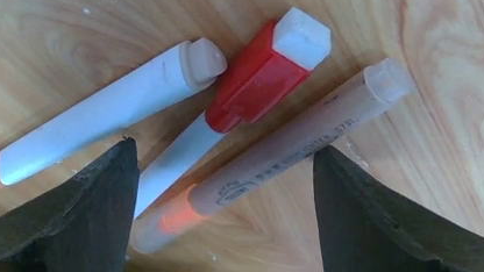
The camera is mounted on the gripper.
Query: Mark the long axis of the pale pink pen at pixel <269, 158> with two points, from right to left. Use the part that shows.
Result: <406, 71> and <132, 245>
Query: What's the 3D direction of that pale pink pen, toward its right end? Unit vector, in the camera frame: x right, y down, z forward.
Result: x=0.65, y=-0.46, z=-0.60
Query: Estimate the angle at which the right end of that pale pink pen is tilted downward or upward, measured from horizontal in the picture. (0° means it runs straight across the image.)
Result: 32° up
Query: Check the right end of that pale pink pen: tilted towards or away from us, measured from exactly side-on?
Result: towards
